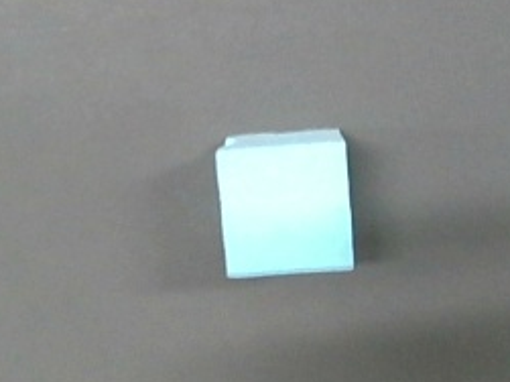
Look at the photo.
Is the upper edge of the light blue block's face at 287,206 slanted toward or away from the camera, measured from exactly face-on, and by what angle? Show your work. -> Normal (right, down, forward): x=-0.05, y=0.15, z=-0.99
Result: 10 degrees toward
